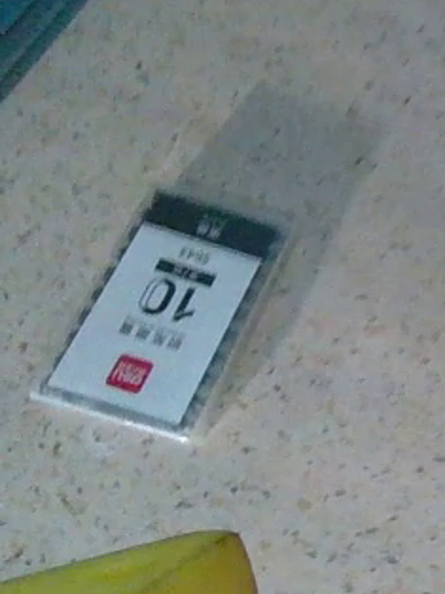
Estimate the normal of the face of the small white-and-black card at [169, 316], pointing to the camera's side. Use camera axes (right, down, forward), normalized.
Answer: [-0.26, -0.37, -0.89]
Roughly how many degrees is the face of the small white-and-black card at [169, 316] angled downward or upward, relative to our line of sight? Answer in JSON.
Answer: {"direction": "up", "degrees": 21}
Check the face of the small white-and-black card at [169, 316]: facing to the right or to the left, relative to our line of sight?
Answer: Left.
